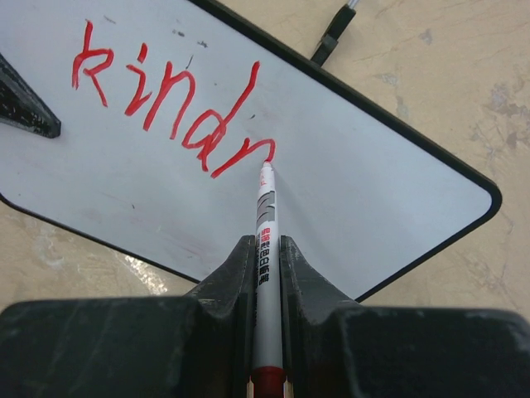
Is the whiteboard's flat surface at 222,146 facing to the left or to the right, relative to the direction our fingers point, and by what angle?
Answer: 7° left
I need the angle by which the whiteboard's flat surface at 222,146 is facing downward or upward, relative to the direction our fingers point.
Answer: 8° up
